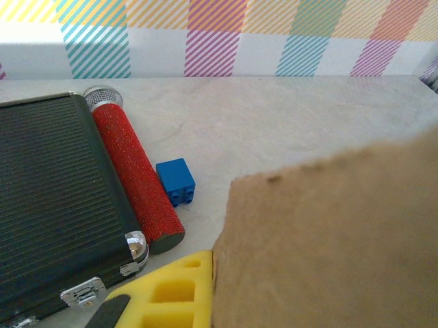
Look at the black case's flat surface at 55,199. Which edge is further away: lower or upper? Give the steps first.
Normal (right, down, forward): (0.17, -0.63, -0.76)
Result: upper
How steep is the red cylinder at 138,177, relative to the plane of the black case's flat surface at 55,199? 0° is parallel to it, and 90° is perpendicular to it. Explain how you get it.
Ends: upper 102,104; lower 172,247
Axis, lower to upper (right, down, forward): (-0.51, -0.73, 0.46)
Other normal: (0.17, -0.63, -0.76)
Result: 1 deg
